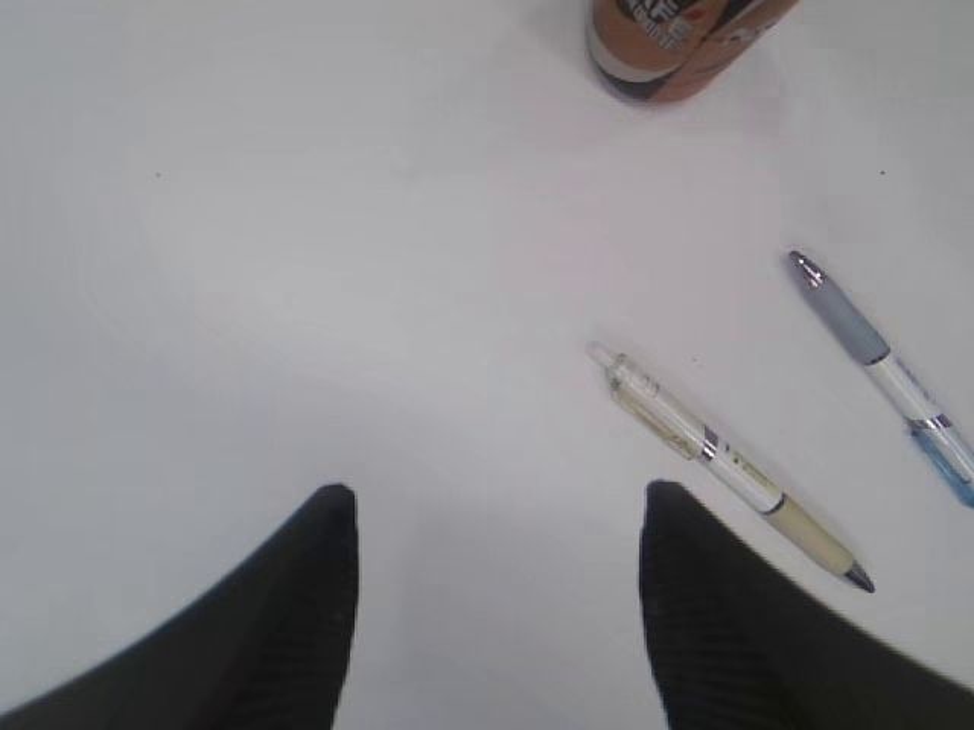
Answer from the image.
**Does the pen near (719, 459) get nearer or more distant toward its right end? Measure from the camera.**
More distant

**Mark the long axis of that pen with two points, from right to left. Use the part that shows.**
(874, 590) and (587, 348)

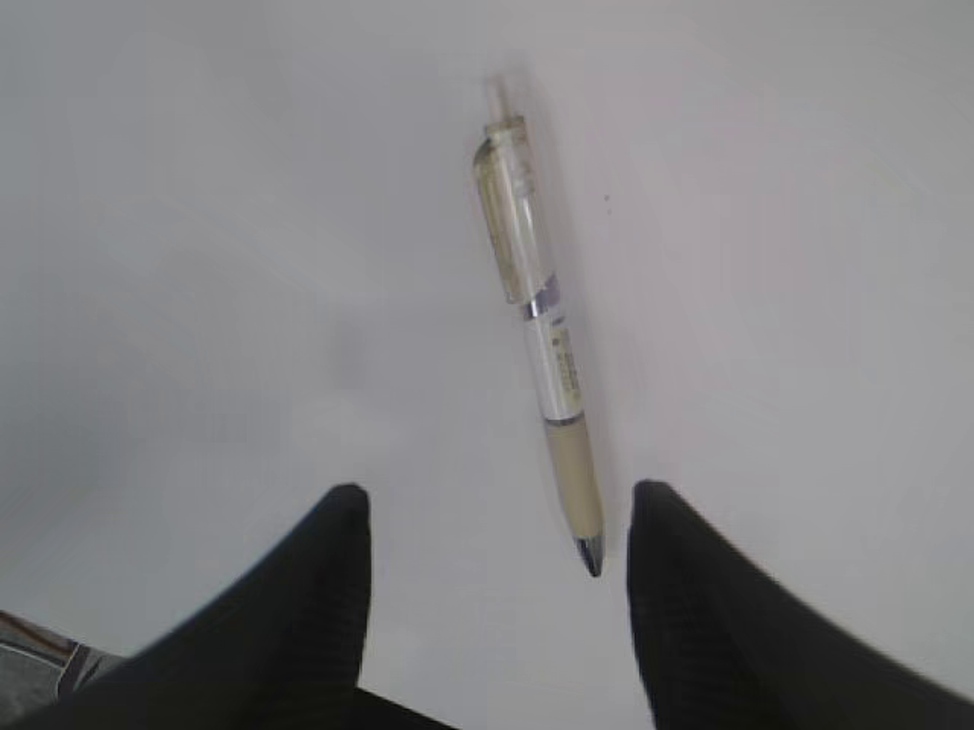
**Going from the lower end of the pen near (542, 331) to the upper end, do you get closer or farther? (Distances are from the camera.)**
Closer

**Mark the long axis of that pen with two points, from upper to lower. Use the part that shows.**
(484, 88) and (601, 574)

